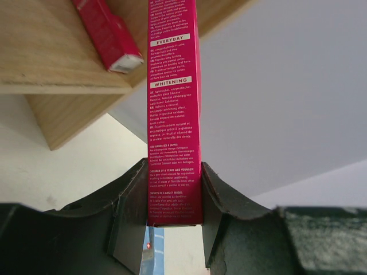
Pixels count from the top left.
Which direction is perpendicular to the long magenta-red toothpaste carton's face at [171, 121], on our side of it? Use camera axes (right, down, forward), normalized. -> [-0.23, -0.22, -0.95]
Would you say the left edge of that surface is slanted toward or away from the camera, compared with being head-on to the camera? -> Away
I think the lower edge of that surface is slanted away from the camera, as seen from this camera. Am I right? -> No
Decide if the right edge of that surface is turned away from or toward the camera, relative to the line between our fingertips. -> Toward
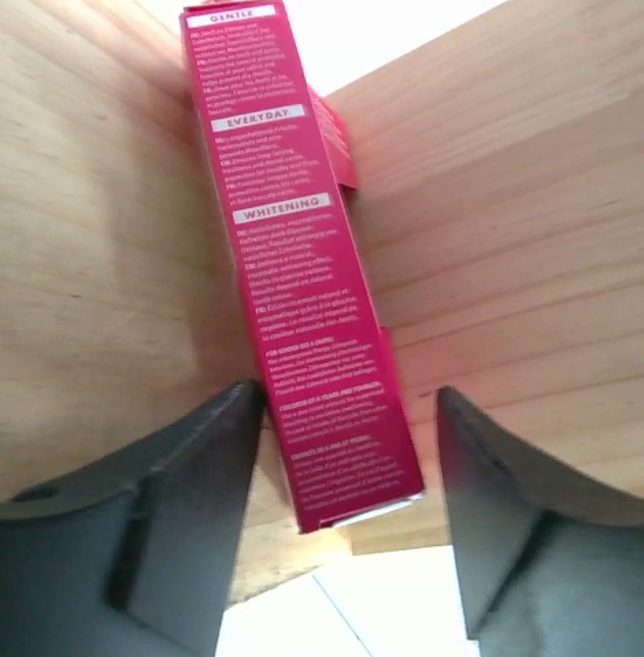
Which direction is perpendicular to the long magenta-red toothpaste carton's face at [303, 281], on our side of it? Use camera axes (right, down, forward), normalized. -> [0.00, -0.23, -0.97]
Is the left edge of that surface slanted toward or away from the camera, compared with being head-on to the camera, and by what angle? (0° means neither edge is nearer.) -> Away by 2 degrees
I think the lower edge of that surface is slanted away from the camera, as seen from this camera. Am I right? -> No
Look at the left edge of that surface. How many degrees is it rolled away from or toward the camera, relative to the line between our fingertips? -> Toward by 5 degrees
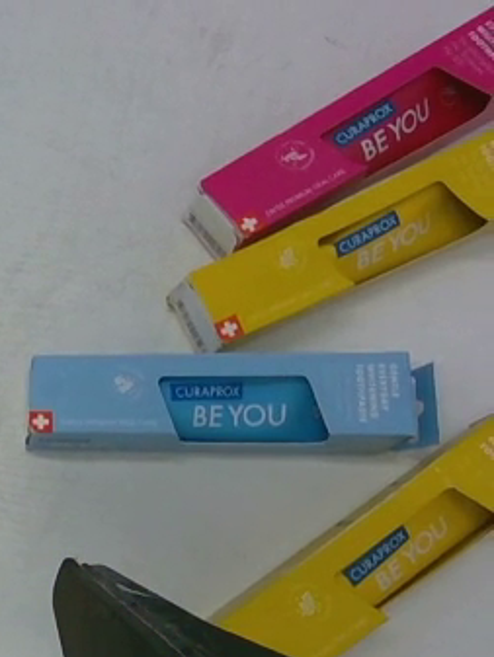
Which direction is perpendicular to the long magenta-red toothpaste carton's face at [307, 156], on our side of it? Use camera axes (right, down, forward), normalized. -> [0.25, -0.40, -0.88]
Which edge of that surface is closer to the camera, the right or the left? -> Left
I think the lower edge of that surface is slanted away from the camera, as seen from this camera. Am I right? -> No
